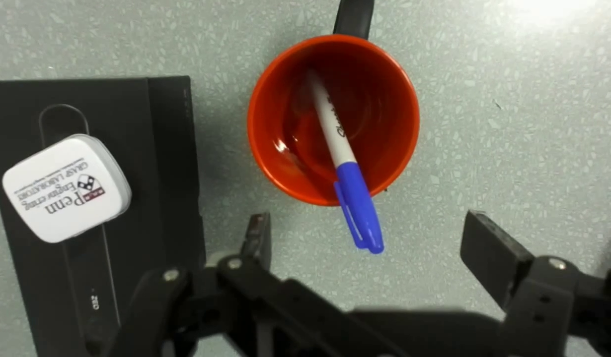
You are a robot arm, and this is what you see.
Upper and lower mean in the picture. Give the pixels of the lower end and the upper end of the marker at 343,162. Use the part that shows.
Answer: 374,254 and 312,69
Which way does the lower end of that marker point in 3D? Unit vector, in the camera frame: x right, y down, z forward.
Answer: (0.19, 0.79, -0.58)
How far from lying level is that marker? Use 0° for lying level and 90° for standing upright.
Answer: 50°
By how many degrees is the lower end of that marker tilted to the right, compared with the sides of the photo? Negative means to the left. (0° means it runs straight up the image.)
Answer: 18
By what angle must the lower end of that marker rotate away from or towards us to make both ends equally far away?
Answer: turn it 39° away from us
